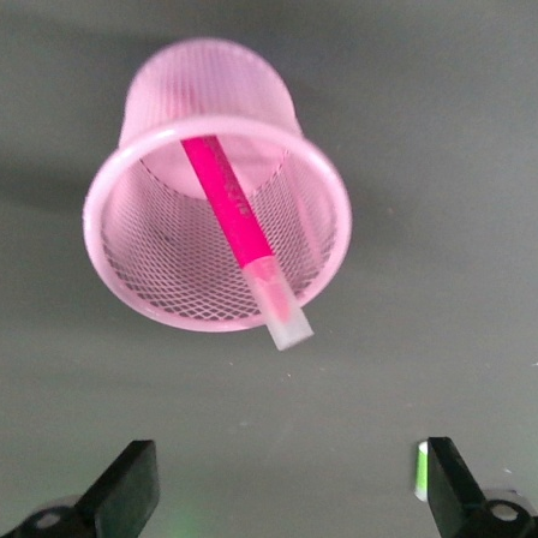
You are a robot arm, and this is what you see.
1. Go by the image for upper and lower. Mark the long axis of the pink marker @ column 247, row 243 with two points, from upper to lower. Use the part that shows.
column 197, row 134 and column 294, row 344
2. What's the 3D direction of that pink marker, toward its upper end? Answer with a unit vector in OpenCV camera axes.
[-0.41, -0.90, 0.17]
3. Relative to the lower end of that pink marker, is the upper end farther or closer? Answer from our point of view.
farther
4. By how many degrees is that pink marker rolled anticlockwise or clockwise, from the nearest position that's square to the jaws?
anticlockwise by 24°
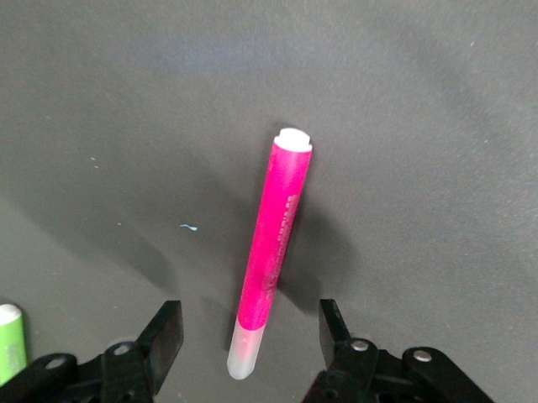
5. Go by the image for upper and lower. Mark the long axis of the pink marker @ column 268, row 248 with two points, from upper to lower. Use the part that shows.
column 298, row 129 and column 236, row 379
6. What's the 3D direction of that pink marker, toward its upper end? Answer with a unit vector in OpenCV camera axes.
[0.21, -0.89, -0.41]
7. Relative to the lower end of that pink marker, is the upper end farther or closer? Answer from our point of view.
closer
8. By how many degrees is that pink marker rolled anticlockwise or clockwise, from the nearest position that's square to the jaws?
clockwise by 14°
